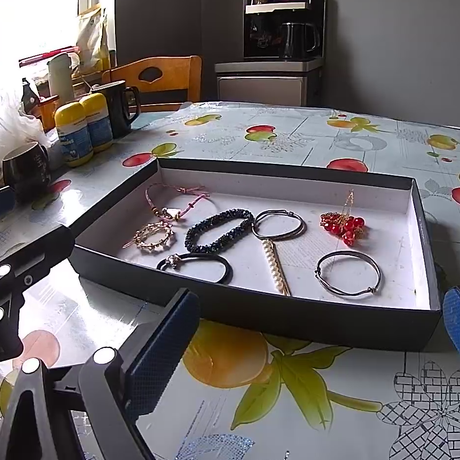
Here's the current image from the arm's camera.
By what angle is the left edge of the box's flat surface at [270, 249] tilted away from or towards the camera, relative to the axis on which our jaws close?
1° towards
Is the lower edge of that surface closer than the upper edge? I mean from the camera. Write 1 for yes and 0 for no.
1
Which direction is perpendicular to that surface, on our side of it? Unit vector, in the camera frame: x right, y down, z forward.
[-0.14, -0.80, -0.58]
